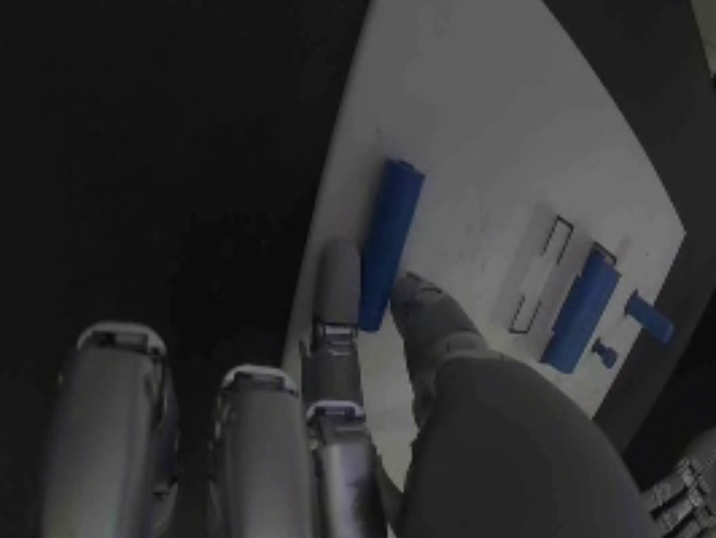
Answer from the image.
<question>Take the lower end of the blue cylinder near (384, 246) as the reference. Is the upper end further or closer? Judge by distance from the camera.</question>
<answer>closer</answer>
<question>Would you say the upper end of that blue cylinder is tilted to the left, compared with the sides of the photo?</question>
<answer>nope</answer>
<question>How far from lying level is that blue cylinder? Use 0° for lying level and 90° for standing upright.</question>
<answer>1 deg</answer>
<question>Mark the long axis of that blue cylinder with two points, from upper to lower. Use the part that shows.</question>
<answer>(406, 162) and (363, 329)</answer>
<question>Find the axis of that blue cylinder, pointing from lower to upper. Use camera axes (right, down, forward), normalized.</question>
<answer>(0.27, -0.92, -0.29)</answer>
